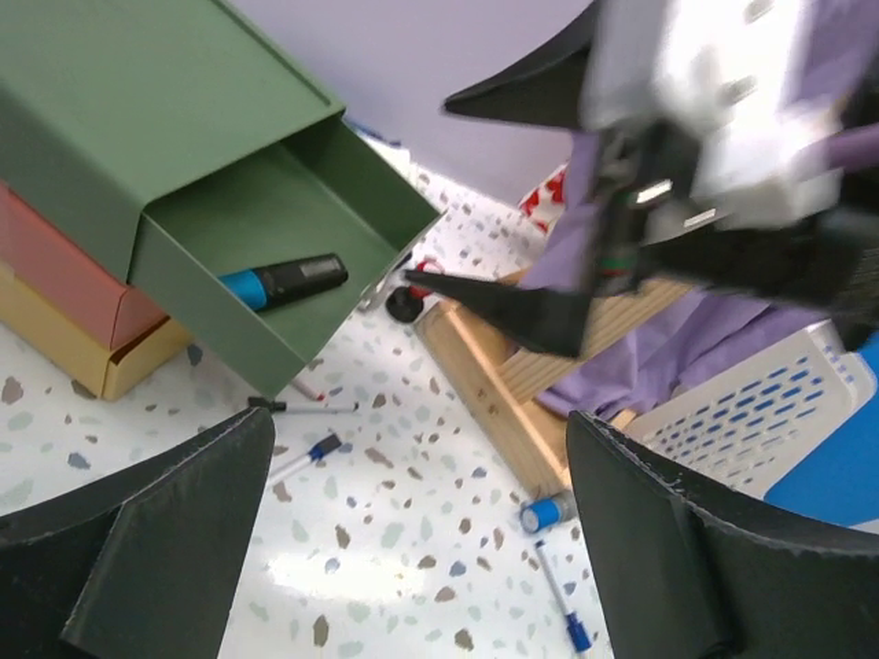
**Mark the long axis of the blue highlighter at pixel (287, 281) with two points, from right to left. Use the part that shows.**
(346, 266) and (224, 297)

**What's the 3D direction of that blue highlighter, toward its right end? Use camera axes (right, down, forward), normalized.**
(0.59, -0.27, 0.76)

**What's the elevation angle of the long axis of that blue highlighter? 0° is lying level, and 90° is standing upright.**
4°.

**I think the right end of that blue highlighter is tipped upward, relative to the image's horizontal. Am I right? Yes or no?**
Yes.

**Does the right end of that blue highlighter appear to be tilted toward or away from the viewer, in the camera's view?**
Away from the viewer.

